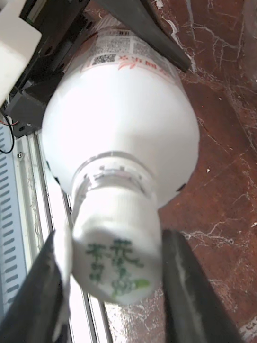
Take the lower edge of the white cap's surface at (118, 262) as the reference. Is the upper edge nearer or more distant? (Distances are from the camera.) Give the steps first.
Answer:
Normal (right, down, forward): x=-0.07, y=0.38, z=-0.92
Result: nearer
